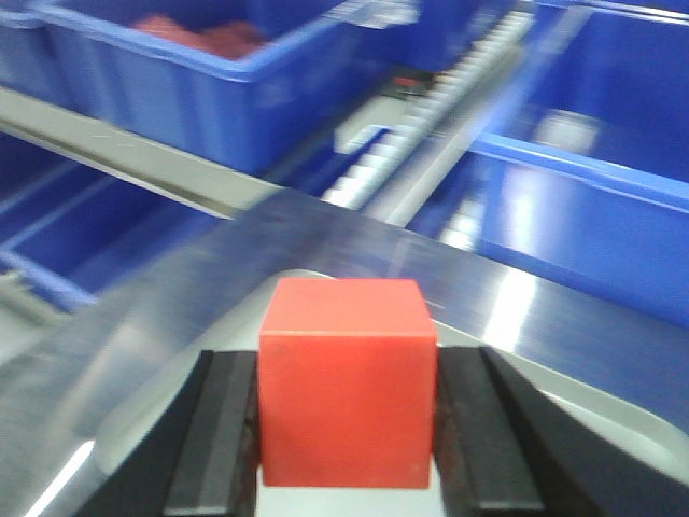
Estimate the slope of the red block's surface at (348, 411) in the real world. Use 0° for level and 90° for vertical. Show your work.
Normal (right, down, forward): (0.02, 0.39, -0.92)
Up: (0.03, -0.80, -0.60)
Result: 76 degrees
